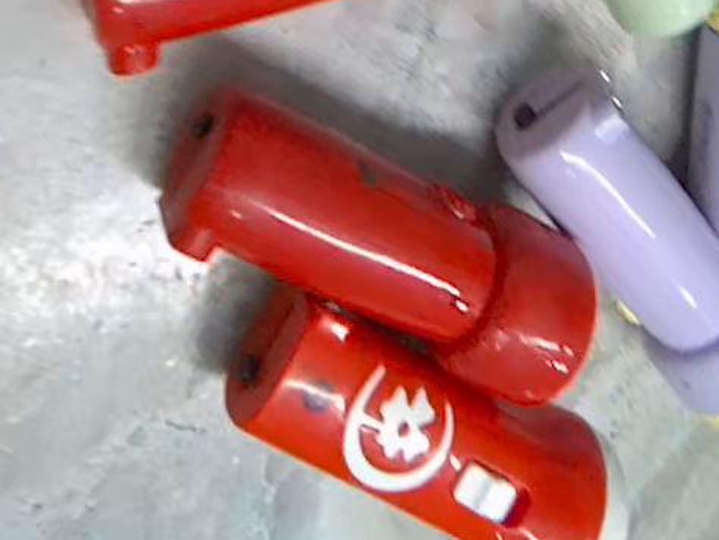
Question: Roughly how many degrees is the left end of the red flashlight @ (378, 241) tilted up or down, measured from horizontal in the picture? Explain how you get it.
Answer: Ends: left (184, 136); right (587, 355)
Result: 29° up

